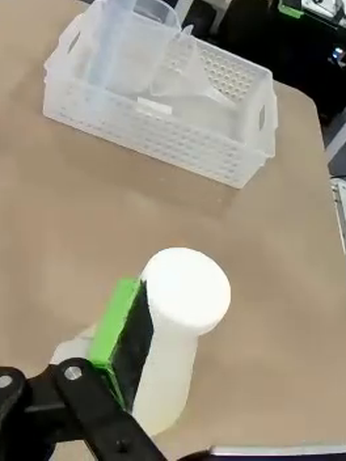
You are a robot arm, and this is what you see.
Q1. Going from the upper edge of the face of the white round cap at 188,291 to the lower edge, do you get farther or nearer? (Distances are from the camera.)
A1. nearer

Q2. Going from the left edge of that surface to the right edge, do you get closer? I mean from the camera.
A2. no

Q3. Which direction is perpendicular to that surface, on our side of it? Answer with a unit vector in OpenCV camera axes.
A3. x=0.31, y=-0.61, z=-0.73

